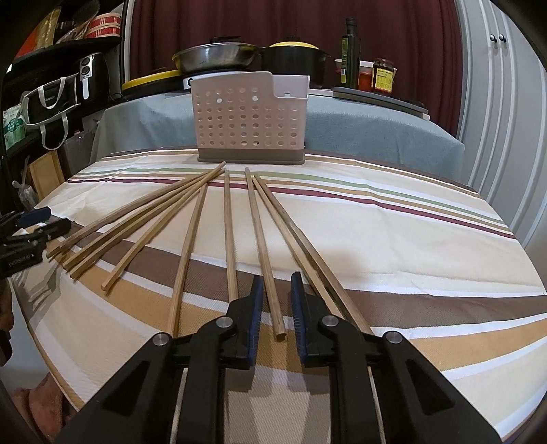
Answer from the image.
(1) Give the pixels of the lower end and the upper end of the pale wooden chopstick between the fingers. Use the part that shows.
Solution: x=281, y=339 and x=246, y=168
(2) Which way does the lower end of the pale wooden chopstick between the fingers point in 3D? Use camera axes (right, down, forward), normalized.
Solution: [0.17, 0.56, -0.81]
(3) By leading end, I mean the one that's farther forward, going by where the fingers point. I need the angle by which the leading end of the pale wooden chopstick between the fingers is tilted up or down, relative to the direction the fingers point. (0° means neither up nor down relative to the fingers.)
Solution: 22 deg up
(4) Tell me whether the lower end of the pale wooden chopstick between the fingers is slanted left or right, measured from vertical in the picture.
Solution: right
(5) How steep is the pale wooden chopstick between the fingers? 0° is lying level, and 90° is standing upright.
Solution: 1 deg
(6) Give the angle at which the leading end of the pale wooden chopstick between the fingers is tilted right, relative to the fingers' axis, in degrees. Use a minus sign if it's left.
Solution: -11
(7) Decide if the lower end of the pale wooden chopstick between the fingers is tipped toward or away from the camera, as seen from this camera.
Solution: toward
